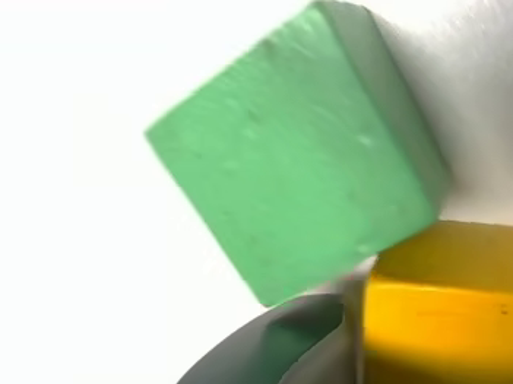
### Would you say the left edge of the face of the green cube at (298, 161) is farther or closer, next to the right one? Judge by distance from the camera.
farther

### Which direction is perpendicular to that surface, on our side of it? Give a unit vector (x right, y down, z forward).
[-0.35, 0.21, -0.91]

